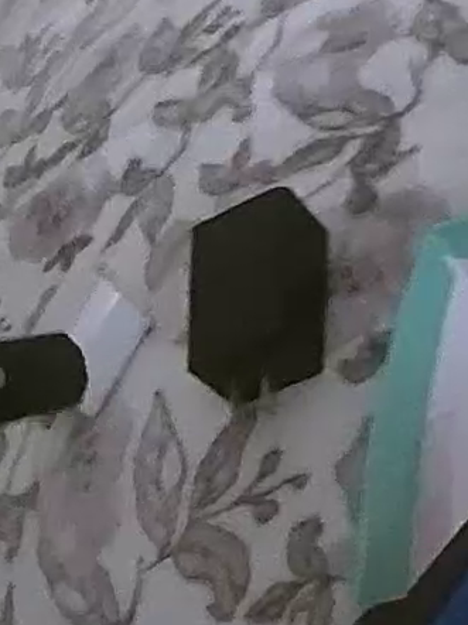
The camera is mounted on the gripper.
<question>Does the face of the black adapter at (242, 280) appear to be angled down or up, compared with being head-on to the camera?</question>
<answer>up</answer>
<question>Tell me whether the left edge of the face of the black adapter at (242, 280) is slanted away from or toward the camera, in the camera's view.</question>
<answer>away</answer>
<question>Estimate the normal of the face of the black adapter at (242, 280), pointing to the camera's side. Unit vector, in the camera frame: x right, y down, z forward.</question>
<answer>[-0.59, -0.45, -0.67]</answer>
